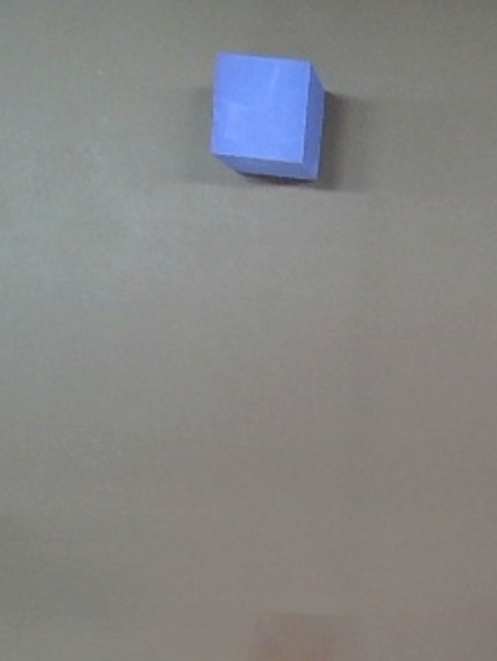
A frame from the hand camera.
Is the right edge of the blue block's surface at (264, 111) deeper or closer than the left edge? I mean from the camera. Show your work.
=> Normal (right, down, forward): [-0.21, 0.13, -0.97]
Result: Closer
